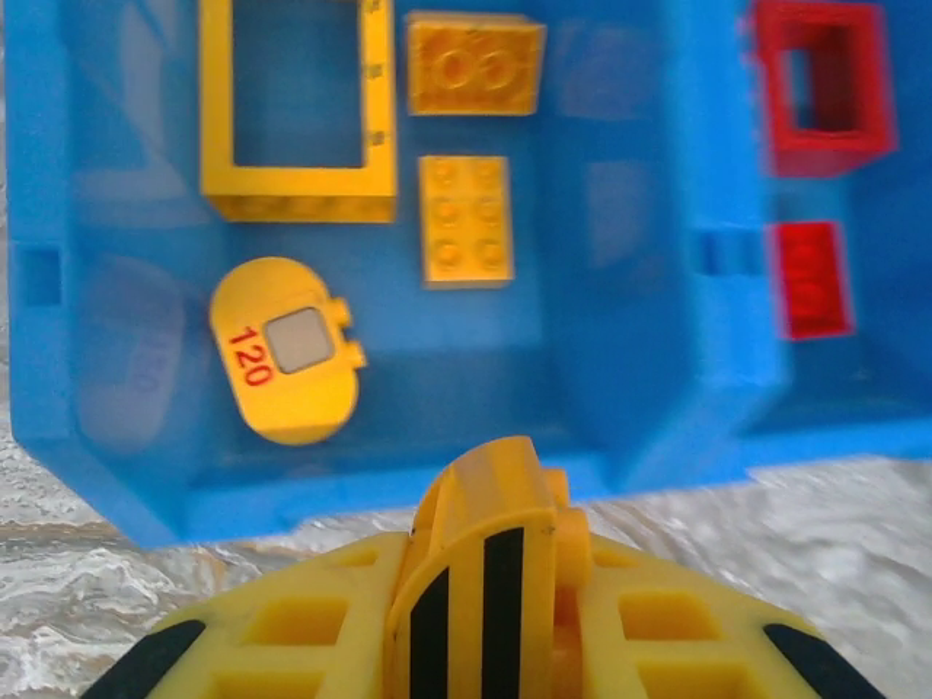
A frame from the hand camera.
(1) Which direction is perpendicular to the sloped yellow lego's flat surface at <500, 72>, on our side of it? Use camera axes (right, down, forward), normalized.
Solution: (0.13, 0.59, -0.80)
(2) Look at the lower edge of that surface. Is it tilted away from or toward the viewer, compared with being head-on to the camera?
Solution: away from the viewer
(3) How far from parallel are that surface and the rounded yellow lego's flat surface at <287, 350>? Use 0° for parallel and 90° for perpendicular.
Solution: 40°
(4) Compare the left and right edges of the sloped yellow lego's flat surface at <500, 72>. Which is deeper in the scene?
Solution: the right edge
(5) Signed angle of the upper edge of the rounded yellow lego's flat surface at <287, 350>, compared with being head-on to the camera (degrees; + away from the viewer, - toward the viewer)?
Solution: 3
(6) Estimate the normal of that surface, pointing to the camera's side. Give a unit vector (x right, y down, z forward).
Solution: (0.18, -0.06, -0.98)
